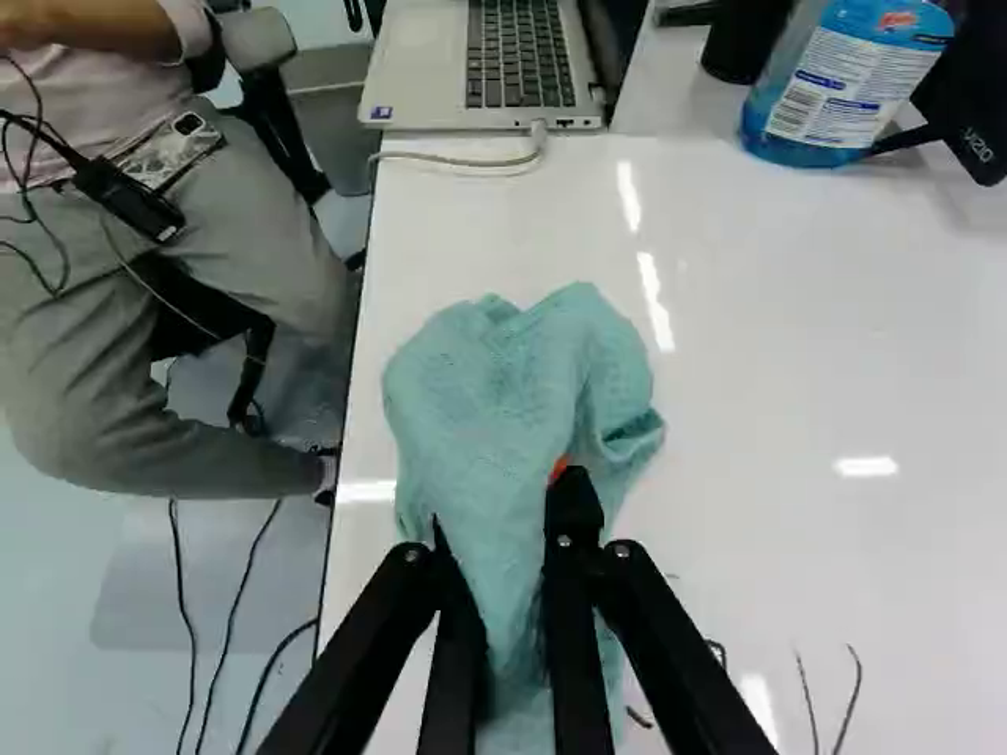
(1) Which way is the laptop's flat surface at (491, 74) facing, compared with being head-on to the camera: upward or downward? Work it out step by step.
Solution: Normal (right, down, forward): [-0.02, -0.42, -0.91]
Result: Up
